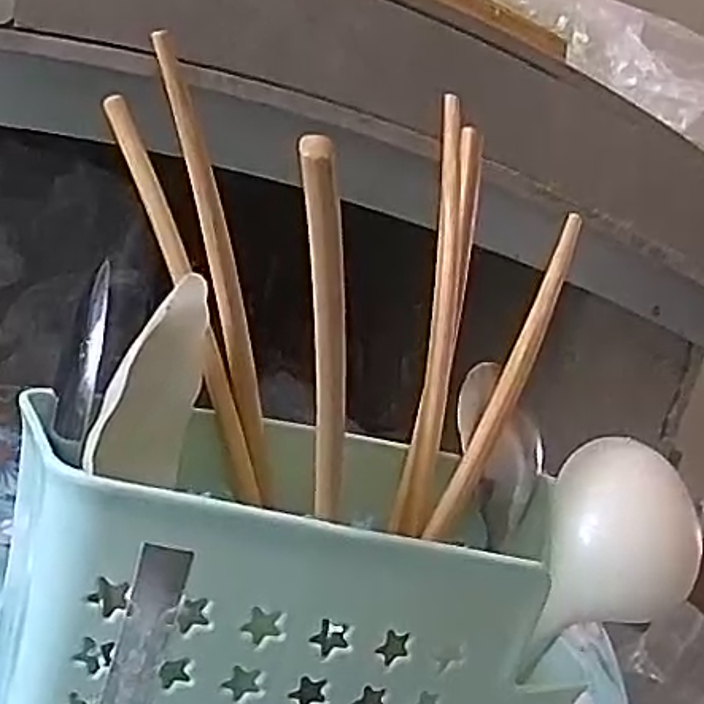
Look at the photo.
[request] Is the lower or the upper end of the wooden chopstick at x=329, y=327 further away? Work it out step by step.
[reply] Ends: lower x=326, y=519; upper x=315, y=136
Axis, upper to lower (right, down, forward): x=-0.04, y=0.76, z=0.65
Result: The lower end
